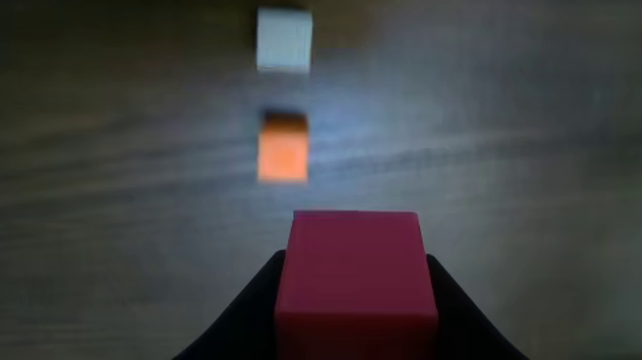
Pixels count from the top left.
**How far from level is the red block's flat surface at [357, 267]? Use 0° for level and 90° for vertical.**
78°

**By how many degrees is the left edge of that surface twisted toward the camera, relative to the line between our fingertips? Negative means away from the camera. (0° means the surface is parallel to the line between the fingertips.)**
2

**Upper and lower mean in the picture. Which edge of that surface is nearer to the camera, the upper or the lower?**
Lower

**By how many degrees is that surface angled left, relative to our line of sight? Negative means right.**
-3

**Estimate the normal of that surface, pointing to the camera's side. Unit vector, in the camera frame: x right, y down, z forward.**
[-0.01, -0.82, -0.57]

